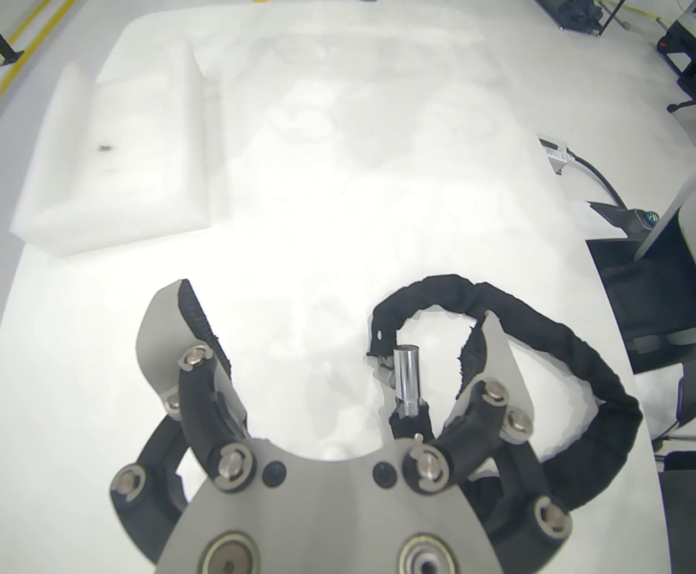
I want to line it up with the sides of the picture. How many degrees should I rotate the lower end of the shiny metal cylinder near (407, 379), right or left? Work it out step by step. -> Ends: lower (411, 417); upper (404, 344)
Result: Turn it 5° left
